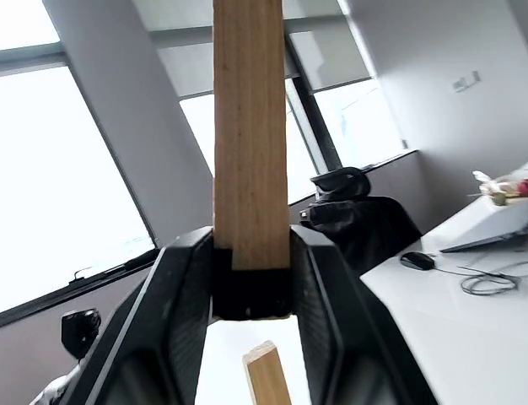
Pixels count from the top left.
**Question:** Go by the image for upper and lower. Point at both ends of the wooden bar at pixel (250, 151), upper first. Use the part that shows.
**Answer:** (250, 0) and (250, 269)

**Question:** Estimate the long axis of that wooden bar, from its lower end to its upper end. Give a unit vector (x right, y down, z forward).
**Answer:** [0.00, -0.99, 0.17]

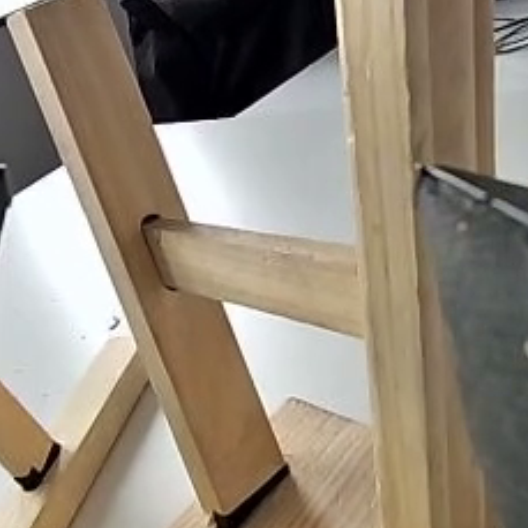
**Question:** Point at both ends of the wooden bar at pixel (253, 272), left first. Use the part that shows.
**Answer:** (138, 245) and (370, 299)

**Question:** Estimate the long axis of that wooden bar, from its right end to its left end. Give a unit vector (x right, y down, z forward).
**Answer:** [-0.69, -0.14, 0.71]

